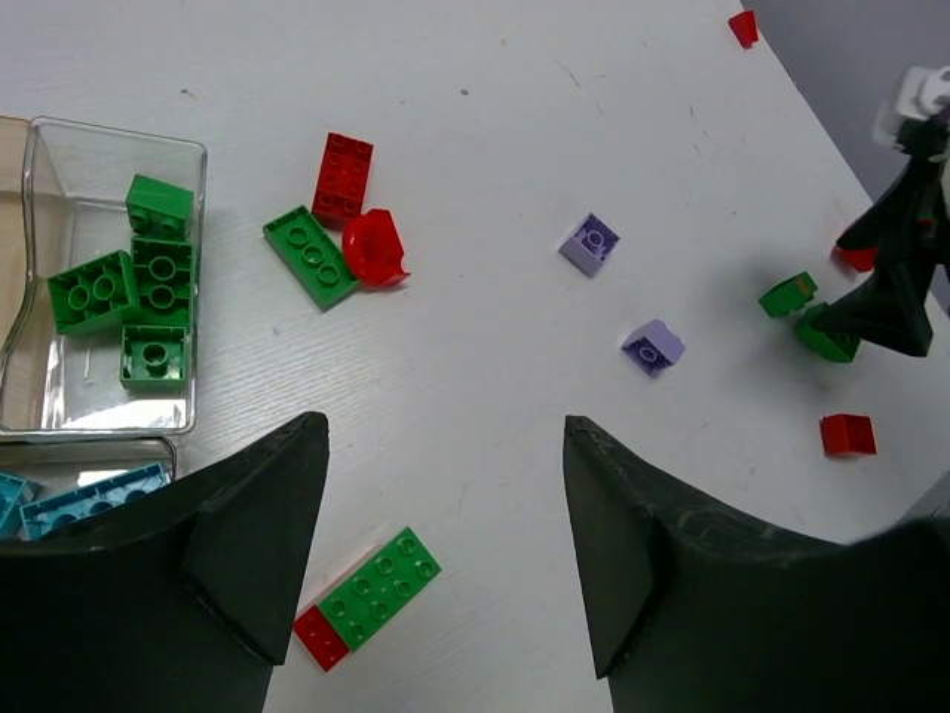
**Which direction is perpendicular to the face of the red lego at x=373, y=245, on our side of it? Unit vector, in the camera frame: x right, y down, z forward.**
[0.57, -0.10, -0.82]

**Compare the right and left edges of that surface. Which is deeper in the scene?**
Right

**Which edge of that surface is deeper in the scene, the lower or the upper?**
Upper

